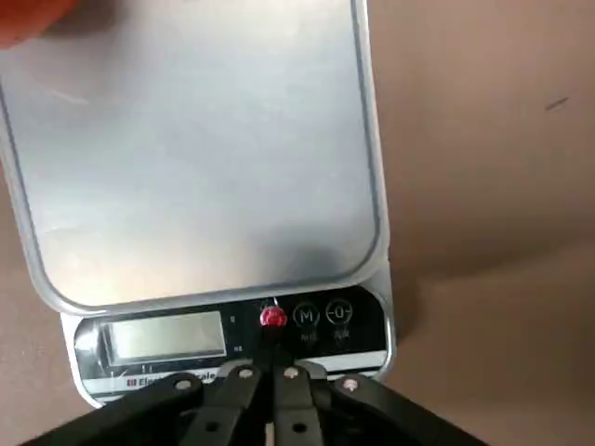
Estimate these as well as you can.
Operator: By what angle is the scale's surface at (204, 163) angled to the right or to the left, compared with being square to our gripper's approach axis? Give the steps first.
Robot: Normal (right, down, forward): (-0.01, 0.10, -0.99)
Fingers: (0.02, -0.11, 0.99)
Result: right by 1°
